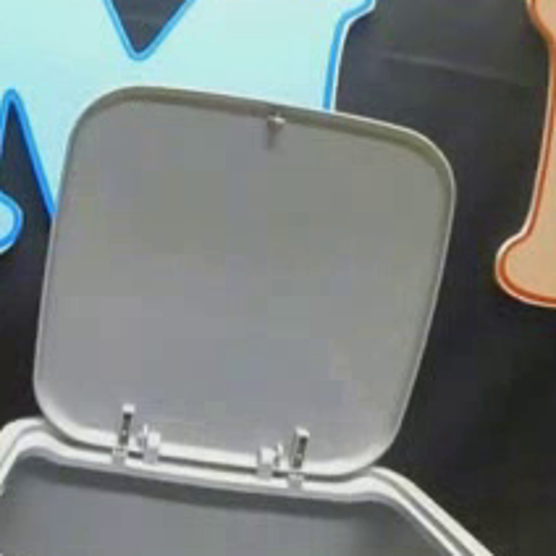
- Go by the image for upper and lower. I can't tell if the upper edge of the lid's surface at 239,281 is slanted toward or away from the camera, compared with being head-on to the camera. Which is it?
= toward
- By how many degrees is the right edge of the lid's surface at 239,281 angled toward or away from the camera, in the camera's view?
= away by 7 degrees
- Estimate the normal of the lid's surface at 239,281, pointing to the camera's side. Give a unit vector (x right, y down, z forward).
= (0.17, 0.18, -0.97)
